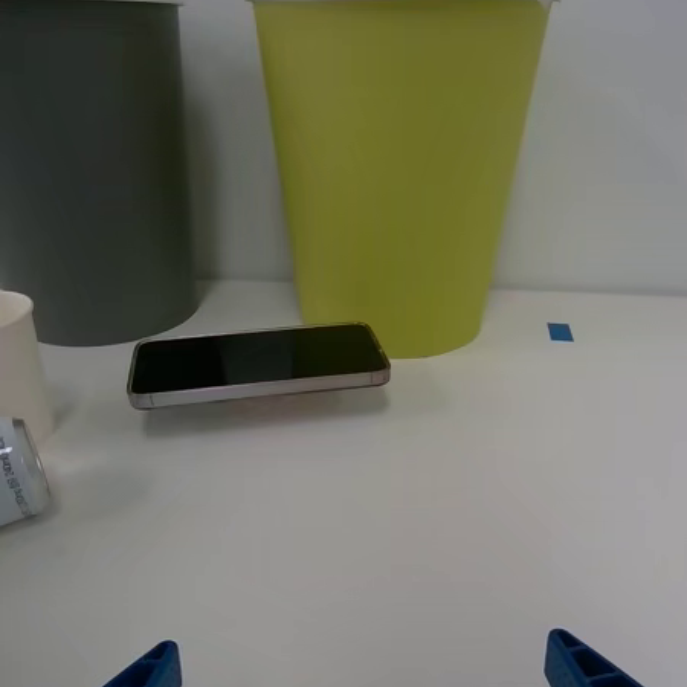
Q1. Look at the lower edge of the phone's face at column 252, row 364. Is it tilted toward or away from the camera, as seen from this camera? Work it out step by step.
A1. Normal (right, down, forward): x=-0.02, y=-0.91, z=-0.42
Result: toward the camera

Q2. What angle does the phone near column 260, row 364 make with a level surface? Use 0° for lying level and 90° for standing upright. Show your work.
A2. Ends: right column 388, row 351; left column 125, row 378
Axis, left to right (right, down, forward): x=0.98, y=-0.10, z=0.17
Up: x=-0.02, y=-0.91, z=-0.41
Result: 0°

